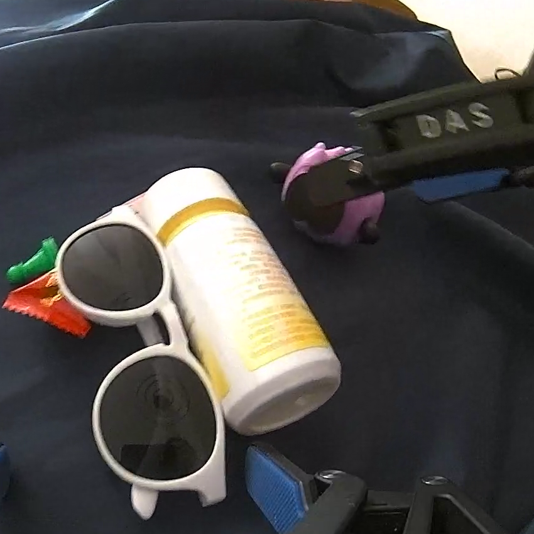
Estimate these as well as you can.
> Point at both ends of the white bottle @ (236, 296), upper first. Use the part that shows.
(171, 172) and (294, 422)
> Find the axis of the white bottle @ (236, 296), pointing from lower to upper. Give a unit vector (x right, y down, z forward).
(-0.42, -0.74, 0.53)
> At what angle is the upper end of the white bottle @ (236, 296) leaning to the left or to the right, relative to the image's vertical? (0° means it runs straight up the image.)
26° left.
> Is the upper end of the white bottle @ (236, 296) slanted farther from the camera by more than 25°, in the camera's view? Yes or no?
Yes.
